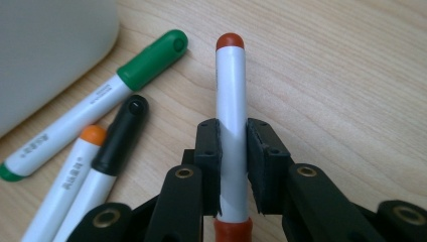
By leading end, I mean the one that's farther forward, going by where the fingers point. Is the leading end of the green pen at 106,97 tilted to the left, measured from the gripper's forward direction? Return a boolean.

false

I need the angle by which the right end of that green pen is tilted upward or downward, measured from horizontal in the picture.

38° up

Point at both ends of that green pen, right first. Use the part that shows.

186,35 and 1,177

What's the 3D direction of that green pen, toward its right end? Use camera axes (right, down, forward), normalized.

[0.77, -0.63, 0.07]

